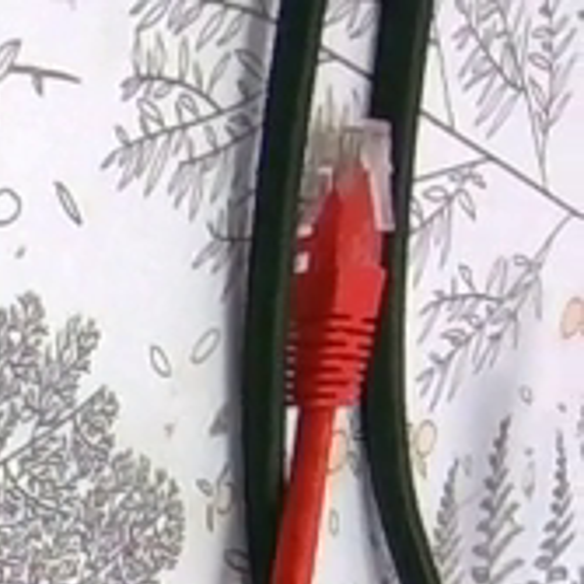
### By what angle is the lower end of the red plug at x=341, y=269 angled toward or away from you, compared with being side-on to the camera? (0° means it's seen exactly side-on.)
7° toward

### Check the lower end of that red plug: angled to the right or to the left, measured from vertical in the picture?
left

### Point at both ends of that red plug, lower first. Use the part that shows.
x=317, y=407 and x=368, y=120

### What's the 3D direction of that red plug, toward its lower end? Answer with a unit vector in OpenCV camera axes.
[-0.06, 0.99, -0.11]

